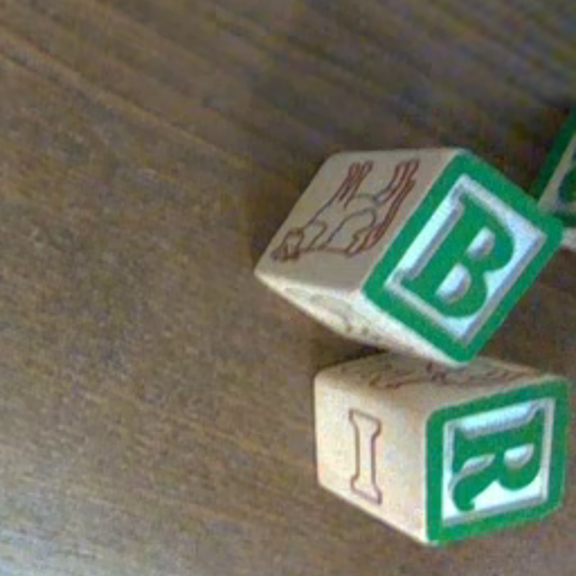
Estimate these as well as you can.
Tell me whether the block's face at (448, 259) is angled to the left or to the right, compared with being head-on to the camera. right
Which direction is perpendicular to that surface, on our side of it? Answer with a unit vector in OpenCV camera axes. [0.57, 0.16, -0.80]
